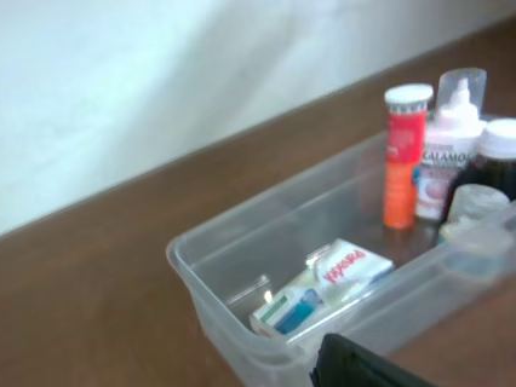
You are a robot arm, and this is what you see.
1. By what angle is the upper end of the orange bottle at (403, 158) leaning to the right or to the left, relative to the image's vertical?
5 degrees right.
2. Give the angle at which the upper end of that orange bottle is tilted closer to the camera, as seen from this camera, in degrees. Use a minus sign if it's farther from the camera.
28
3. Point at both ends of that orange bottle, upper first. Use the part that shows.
(410, 84) and (397, 228)
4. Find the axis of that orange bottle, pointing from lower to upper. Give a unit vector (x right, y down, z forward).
[-0.12, -0.85, -0.52]
